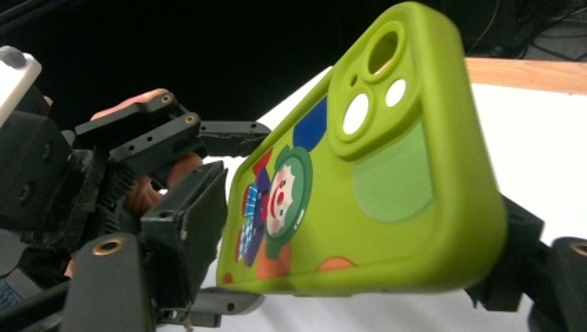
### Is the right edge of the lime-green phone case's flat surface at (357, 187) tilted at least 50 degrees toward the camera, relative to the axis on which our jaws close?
yes

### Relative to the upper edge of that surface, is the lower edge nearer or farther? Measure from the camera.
nearer

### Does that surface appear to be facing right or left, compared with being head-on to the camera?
left

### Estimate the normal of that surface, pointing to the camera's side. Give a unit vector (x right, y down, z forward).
[-0.88, -0.24, -0.41]

